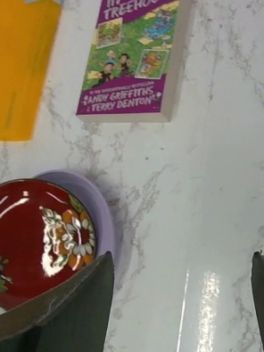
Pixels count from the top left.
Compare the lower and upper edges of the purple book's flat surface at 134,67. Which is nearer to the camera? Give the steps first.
Normal (right, down, forward): [-0.54, -0.27, -0.80]
Result: The lower edge
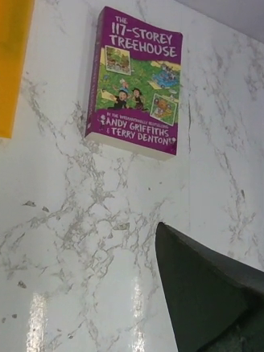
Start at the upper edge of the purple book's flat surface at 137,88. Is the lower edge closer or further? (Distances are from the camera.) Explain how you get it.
Normal (right, down, forward): [0.52, -0.24, -0.82]
Result: Closer
